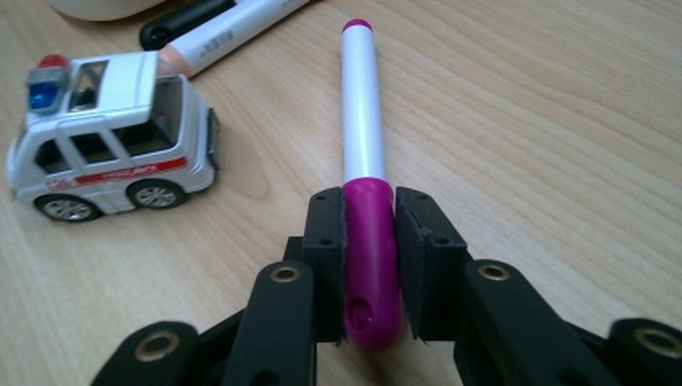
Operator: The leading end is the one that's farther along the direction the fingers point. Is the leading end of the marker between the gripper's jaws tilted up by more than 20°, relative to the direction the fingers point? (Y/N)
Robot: Y
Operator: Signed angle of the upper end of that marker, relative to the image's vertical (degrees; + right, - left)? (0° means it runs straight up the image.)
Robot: -4
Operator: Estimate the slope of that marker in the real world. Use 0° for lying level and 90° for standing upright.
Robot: 3°
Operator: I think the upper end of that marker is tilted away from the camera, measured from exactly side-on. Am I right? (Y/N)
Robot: Y
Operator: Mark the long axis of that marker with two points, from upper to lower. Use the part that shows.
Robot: x=353, y=20 and x=379, y=349
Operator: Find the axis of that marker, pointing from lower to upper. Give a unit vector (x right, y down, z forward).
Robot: (-0.03, -0.88, 0.47)
